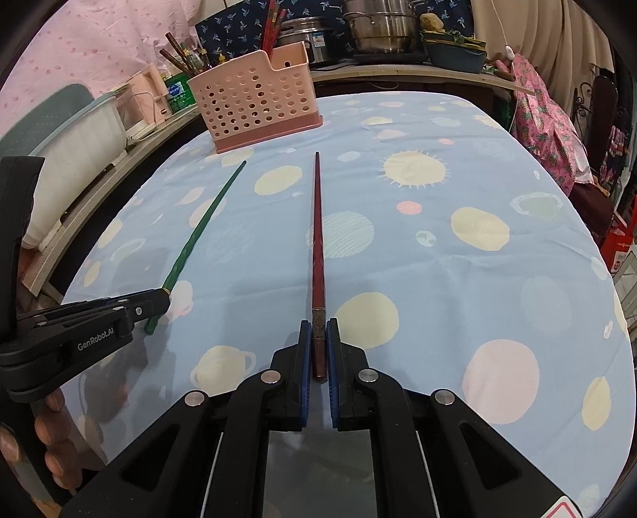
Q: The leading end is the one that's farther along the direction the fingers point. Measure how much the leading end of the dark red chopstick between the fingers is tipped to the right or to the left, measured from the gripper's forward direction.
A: left by 1 deg
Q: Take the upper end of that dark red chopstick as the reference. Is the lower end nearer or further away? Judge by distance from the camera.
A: nearer
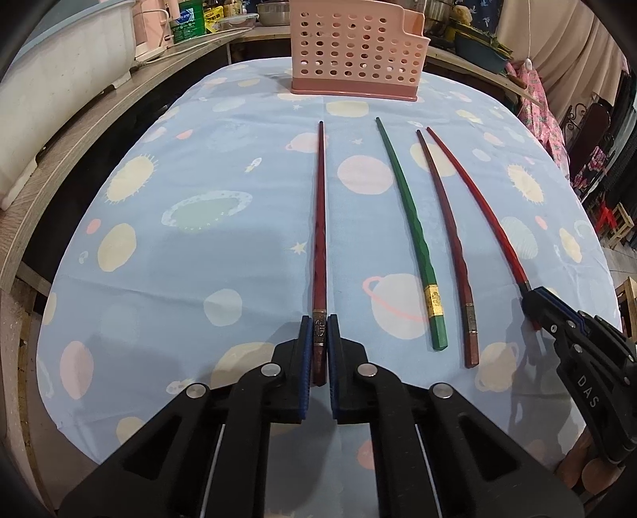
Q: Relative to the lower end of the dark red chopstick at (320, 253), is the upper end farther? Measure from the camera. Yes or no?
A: yes
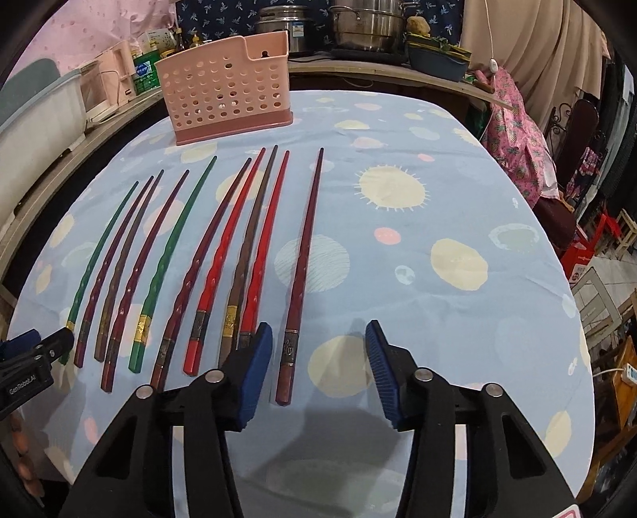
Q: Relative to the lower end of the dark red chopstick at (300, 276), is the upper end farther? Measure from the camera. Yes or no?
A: yes
